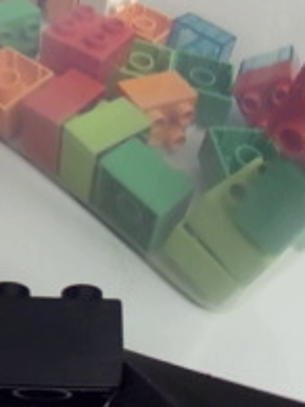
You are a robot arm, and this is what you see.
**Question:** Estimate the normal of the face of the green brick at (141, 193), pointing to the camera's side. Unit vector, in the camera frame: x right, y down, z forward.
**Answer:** (-0.63, 0.56, -0.54)

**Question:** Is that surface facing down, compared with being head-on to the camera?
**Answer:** yes

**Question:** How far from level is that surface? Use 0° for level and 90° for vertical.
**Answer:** 87°

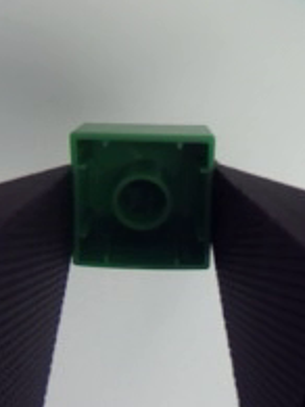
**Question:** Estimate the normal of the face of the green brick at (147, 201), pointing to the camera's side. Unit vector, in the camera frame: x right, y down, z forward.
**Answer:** (-0.01, 0.28, -0.96)

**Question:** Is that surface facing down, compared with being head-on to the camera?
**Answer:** yes

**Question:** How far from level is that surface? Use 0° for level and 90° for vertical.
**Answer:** 11°

